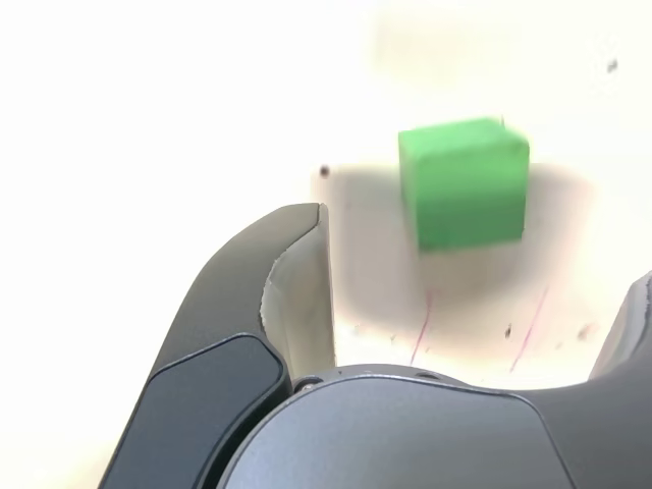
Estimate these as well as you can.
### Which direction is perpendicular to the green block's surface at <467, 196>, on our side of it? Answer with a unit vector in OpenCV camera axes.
x=0.01, y=0.47, z=-0.88

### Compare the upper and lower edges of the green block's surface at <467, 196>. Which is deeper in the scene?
lower

